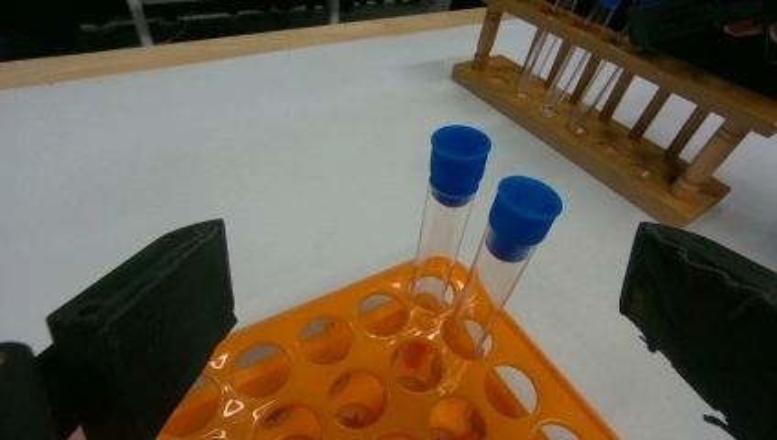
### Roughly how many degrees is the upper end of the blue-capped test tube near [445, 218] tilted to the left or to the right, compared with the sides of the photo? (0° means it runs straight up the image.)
13° right

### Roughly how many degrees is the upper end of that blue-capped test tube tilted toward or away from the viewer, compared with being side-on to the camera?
47° toward

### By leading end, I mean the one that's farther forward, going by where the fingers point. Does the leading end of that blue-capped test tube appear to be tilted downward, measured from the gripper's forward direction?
Yes

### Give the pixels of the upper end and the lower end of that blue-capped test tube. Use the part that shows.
[466, 126] and [424, 308]

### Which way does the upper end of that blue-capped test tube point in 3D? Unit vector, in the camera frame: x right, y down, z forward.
x=0.06, y=-0.69, z=-0.72

